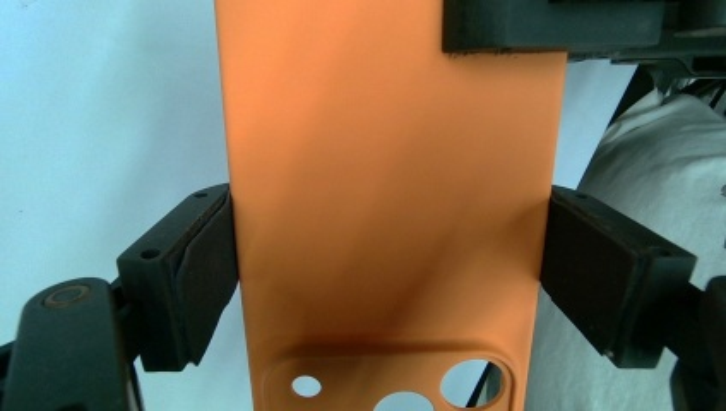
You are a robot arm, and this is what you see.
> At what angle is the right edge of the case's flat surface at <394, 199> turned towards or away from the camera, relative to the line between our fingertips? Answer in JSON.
{"direction": "away", "degrees": 2}
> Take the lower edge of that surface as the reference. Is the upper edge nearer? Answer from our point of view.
Yes
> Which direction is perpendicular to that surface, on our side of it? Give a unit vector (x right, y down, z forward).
[0.04, 0.25, -0.97]
